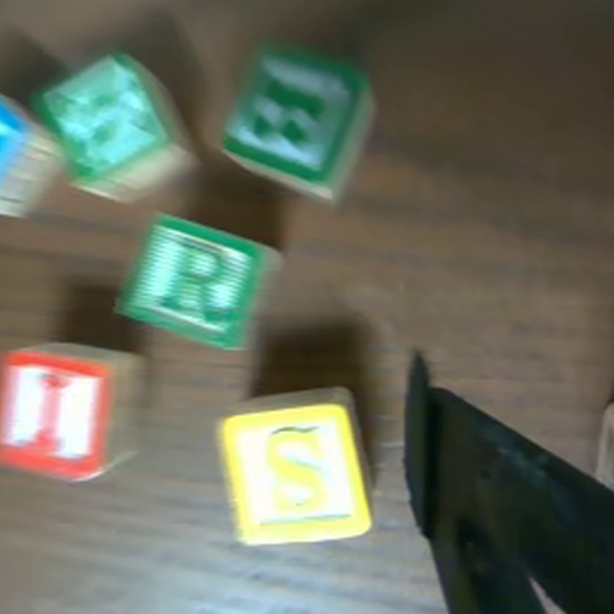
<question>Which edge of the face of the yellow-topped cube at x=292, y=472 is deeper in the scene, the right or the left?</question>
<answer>The left edge</answer>
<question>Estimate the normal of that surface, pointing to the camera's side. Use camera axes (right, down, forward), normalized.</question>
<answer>[-0.12, 0.04, -0.99]</answer>
